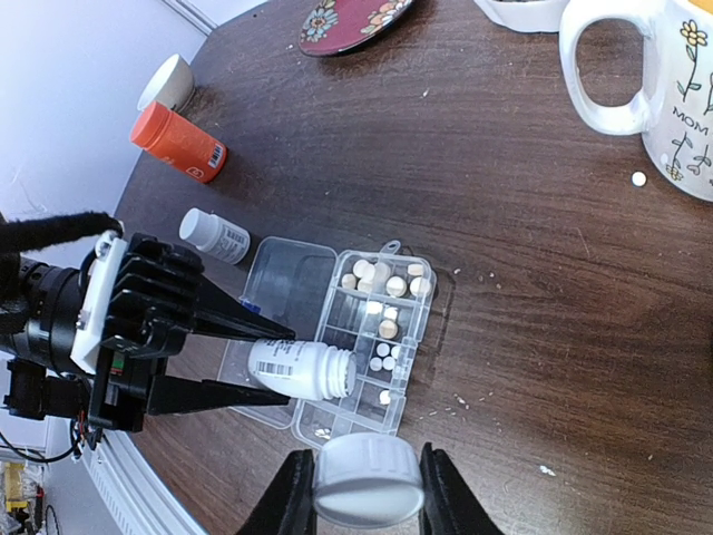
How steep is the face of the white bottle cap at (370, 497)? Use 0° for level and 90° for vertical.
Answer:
51°
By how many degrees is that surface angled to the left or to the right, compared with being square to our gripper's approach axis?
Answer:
2° to the right
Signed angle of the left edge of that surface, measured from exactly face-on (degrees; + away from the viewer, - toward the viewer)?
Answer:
-5
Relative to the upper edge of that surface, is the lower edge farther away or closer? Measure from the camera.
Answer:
Farther away
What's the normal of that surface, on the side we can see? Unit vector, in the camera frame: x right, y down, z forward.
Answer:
x=0.02, y=0.34, z=-0.94
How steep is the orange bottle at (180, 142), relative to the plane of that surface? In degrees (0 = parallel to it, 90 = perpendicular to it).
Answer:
38°
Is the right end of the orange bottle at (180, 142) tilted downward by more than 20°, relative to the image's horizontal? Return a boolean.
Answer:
True
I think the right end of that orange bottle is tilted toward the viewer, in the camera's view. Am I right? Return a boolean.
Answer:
False
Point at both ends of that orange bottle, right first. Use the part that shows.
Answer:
(220, 168) and (139, 117)
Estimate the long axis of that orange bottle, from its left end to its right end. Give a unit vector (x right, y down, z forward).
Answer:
x=0.54, y=0.31, z=0.78
